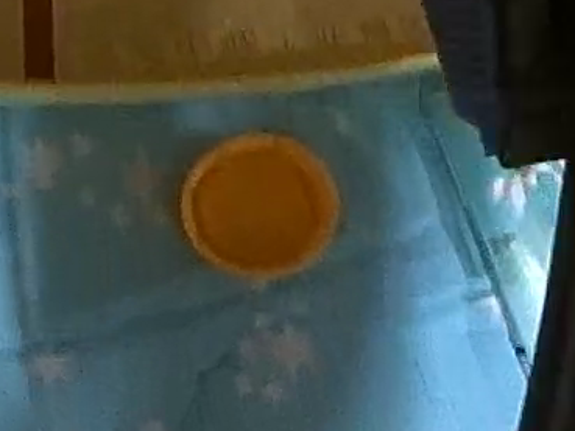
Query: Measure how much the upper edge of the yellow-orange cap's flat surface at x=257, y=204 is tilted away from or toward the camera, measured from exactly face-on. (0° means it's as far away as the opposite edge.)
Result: 10 deg toward the camera
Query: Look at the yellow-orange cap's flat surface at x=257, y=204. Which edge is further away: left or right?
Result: the right edge
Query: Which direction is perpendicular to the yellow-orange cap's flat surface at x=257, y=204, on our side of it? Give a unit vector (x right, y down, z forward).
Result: x=0.25, y=0.18, z=-0.95
